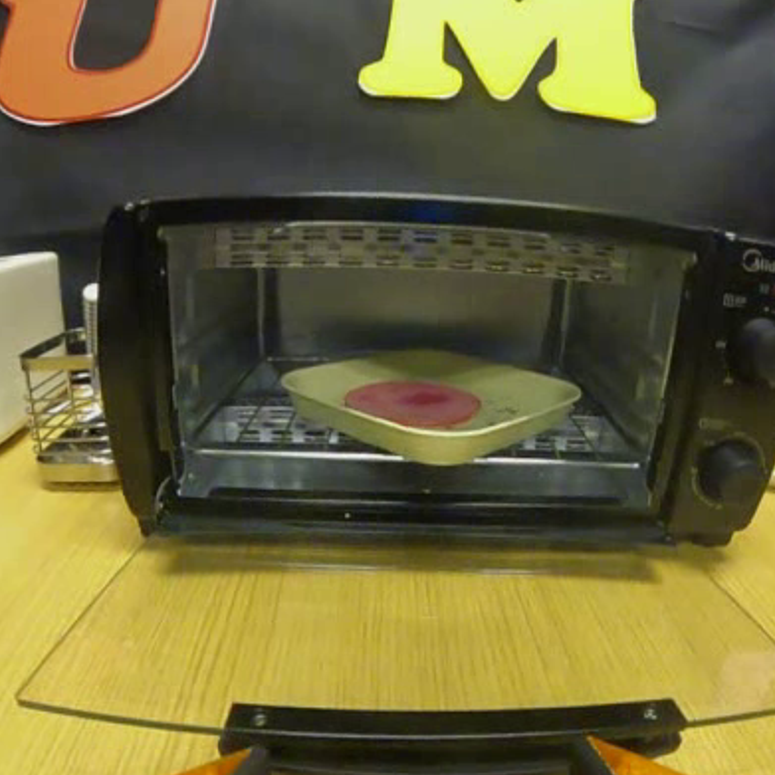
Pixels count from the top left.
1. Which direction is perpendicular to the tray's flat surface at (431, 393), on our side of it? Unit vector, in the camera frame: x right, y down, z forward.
[0.02, -0.91, -0.41]
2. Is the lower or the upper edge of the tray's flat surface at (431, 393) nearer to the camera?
Lower
